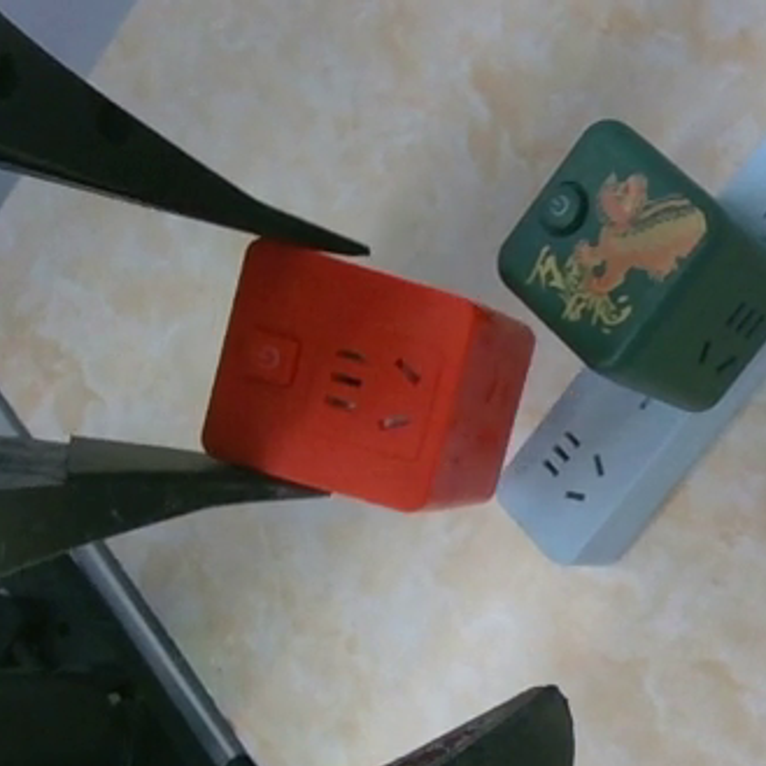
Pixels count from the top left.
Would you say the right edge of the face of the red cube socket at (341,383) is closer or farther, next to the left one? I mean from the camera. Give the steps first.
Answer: Normal (right, down, forward): [-0.36, -0.02, -0.93]
Result: Closer
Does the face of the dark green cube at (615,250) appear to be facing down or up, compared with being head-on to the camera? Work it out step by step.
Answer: Normal (right, down, forward): [-0.69, -0.20, -0.69]
Result: Up
